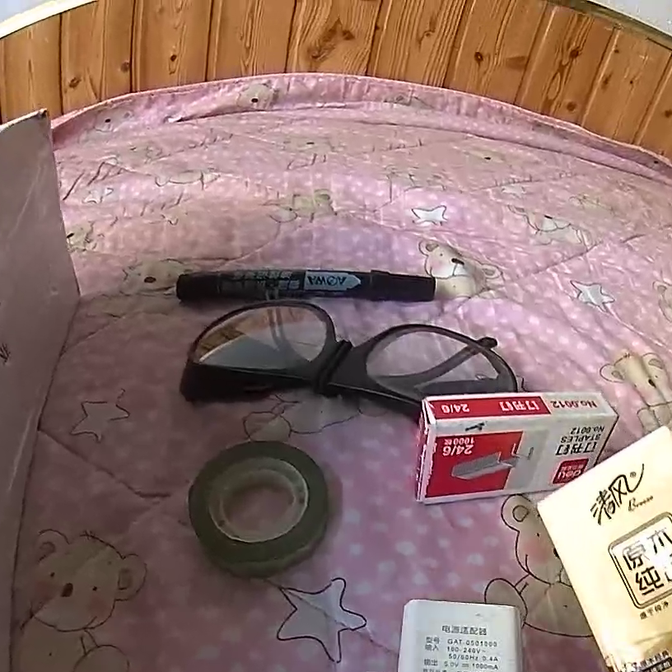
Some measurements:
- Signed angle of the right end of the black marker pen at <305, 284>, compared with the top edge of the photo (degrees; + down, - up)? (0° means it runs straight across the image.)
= 0
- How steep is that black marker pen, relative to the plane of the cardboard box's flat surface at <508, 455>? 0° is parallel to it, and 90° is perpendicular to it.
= 8°
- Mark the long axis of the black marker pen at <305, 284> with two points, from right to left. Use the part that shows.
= <435, 290> and <175, 289>
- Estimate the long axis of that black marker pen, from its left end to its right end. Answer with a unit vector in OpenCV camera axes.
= x=1.00, y=0.04, z=0.02
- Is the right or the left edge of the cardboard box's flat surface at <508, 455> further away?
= right
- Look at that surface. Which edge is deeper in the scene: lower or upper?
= lower
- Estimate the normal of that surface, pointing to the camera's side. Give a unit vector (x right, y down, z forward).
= x=0.13, y=0.47, z=-0.87
